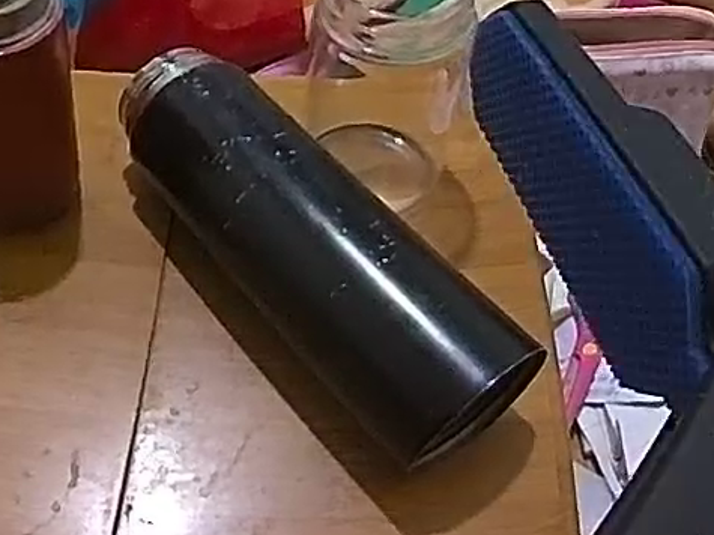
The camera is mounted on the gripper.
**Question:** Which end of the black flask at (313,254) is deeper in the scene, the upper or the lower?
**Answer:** upper

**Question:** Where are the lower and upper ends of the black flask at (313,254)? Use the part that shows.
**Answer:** (483,432) and (145,68)

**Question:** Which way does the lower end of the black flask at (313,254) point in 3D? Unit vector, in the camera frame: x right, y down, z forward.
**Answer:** [0.62, 0.67, -0.40]

